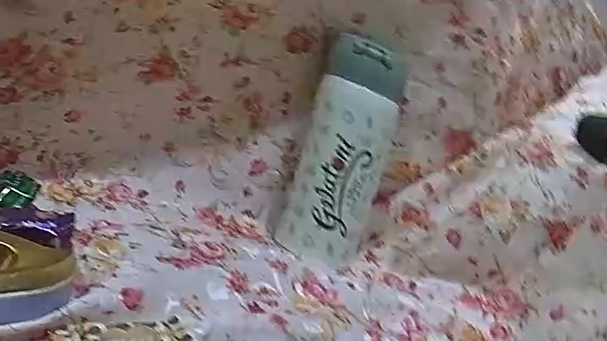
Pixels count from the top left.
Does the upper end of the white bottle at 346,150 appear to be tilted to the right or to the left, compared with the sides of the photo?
Right.
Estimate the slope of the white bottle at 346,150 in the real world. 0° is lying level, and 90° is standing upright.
82°.
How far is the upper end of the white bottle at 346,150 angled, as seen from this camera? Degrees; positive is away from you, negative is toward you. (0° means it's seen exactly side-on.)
-1
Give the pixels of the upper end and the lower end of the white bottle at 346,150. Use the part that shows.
376,42 and 310,258
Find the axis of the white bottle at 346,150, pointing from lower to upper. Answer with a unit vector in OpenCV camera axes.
[0.34, -0.94, -0.07]
